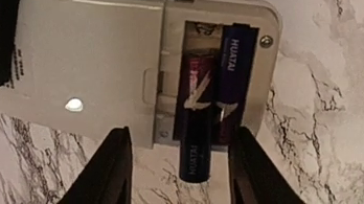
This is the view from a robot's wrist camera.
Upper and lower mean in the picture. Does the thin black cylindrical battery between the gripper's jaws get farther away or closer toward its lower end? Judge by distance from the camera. Farther away
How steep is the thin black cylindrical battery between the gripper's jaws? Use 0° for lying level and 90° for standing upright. 12°
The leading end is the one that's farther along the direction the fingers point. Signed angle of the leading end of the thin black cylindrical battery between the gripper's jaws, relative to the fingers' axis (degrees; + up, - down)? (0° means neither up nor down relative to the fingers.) 58
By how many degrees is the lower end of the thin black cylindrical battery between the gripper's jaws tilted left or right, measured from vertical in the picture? Left by 4°
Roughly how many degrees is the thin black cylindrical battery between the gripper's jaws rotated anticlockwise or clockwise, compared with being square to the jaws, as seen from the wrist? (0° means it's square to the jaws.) Clockwise by 5°
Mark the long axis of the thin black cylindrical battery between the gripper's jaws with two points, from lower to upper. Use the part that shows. (192, 182) and (201, 51)
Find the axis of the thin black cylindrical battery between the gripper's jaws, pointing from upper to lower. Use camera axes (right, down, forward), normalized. (-0.06, 0.96, 0.26)
